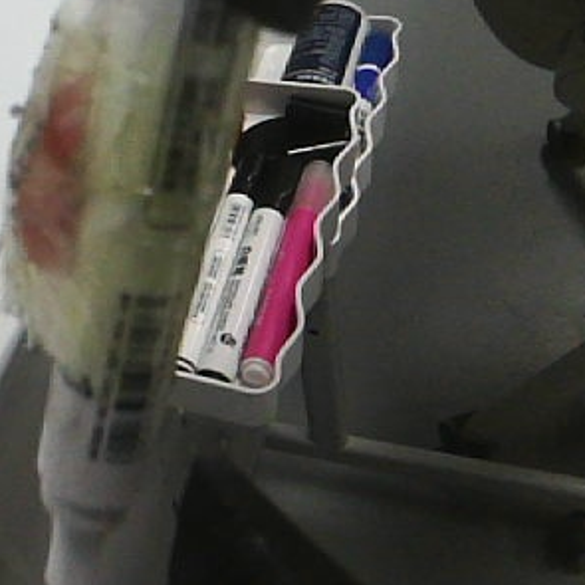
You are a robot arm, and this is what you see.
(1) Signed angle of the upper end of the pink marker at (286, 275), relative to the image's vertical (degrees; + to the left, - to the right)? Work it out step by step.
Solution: Ends: upper (322, 161); lower (251, 387)
Result: -17
